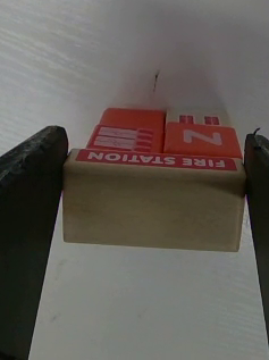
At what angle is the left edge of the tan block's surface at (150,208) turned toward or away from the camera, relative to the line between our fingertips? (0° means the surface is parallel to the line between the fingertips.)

0 degrees

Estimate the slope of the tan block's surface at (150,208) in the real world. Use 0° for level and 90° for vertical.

3 degrees

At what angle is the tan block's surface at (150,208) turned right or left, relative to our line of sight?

4 degrees left

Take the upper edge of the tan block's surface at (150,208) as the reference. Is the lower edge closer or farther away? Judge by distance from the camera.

farther away

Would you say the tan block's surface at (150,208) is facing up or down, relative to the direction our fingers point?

up

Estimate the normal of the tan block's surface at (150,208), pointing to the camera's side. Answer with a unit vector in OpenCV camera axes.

(-0.09, 0.43, -0.90)

